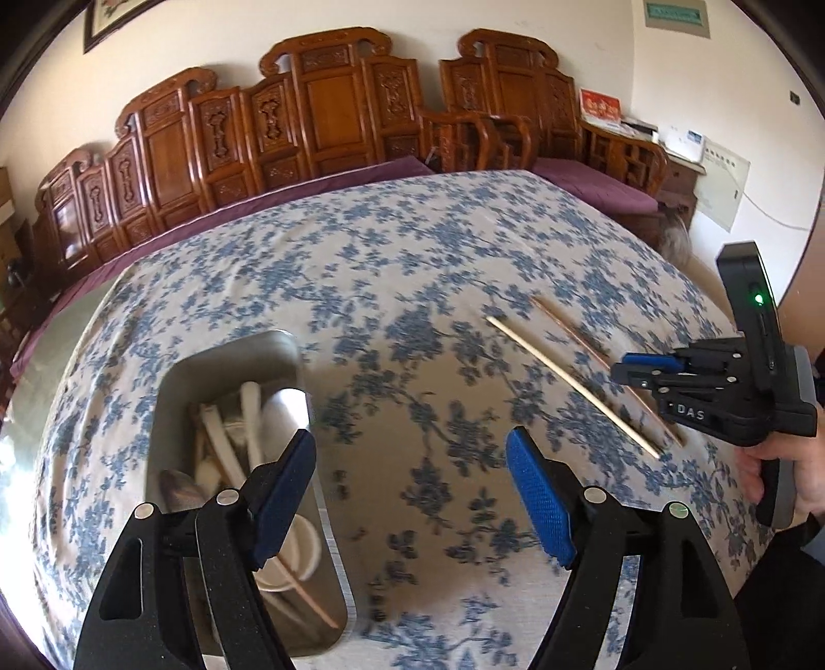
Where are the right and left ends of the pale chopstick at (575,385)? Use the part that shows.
(658,458) and (487,315)
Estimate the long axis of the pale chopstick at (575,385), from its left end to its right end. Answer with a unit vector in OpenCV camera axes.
[0.59, 0.55, -0.59]
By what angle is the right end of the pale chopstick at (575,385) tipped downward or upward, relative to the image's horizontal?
40° downward
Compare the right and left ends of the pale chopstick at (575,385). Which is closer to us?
The right end
